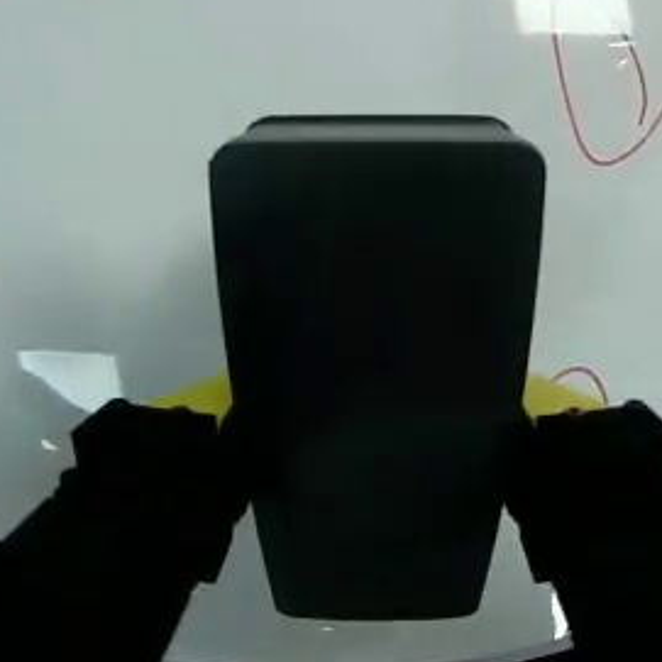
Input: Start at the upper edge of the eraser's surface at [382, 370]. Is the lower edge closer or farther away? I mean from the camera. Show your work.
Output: Normal (right, down, forward): x=-0.08, y=0.41, z=-0.91
Result: Farther away
